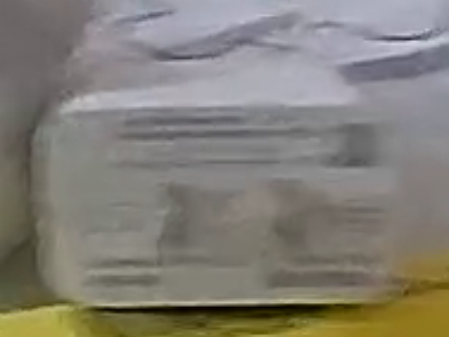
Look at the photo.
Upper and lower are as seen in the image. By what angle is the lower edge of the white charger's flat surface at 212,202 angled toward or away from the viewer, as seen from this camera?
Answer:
Away by 6°.
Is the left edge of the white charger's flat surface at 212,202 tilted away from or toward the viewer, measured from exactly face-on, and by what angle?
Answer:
Toward by 3°.
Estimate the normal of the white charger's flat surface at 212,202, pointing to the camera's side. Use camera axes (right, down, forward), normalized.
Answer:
[0.07, 0.09, -0.99]
